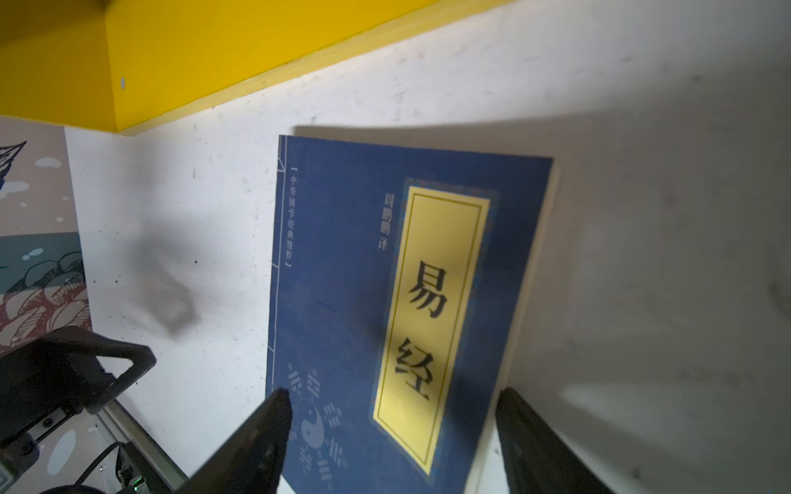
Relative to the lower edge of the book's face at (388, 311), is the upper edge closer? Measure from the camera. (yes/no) yes
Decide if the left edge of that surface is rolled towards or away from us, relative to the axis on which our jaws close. away
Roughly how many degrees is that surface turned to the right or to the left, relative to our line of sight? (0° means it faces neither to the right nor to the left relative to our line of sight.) 37 deg left
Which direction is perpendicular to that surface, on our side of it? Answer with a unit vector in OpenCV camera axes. [-0.56, 0.11, -0.82]
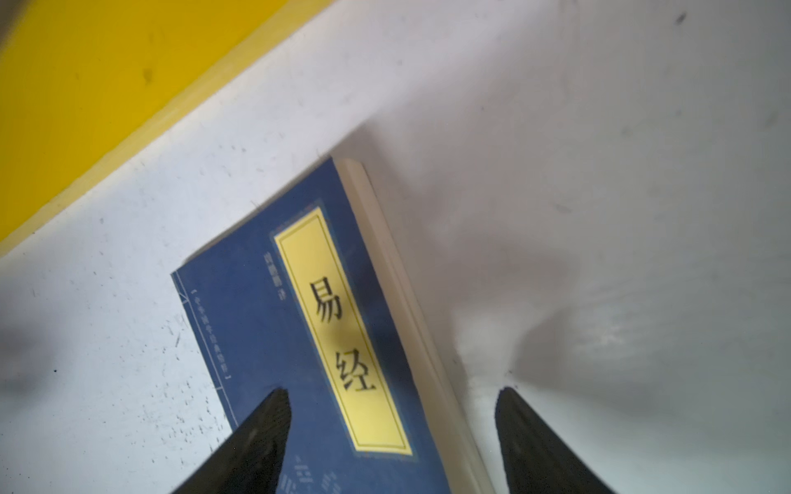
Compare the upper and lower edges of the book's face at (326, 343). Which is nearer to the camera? upper
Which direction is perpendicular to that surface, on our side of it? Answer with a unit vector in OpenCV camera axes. [-0.41, 0.18, -0.89]
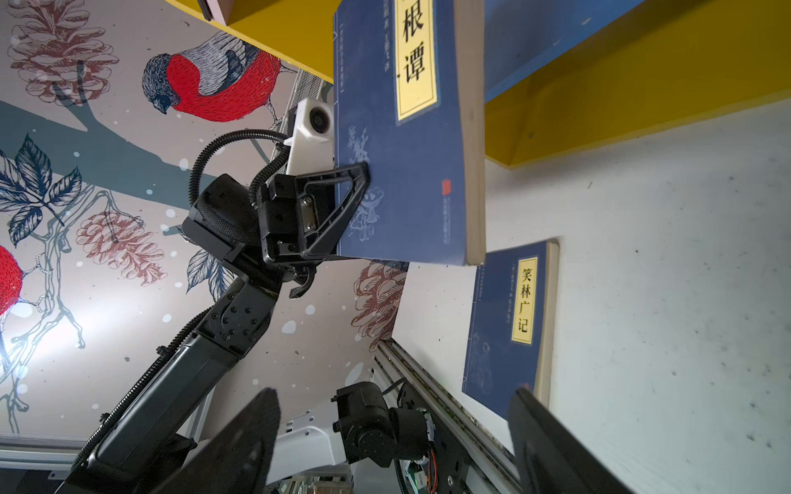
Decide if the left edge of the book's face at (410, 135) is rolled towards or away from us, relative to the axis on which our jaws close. away
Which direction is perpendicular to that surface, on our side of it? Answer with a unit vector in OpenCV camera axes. [-0.77, 0.06, -0.63]
